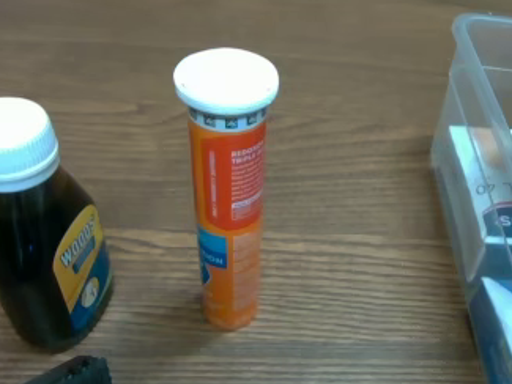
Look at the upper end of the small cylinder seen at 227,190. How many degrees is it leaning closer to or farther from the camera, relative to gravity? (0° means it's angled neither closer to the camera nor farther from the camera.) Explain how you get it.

Ends: upper 225,48; lower 229,329
Axis, lower to upper (right, down, forward): (0.03, -0.72, -0.69)
Up: (0.02, -0.72, -0.69)
Result: 0 degrees.

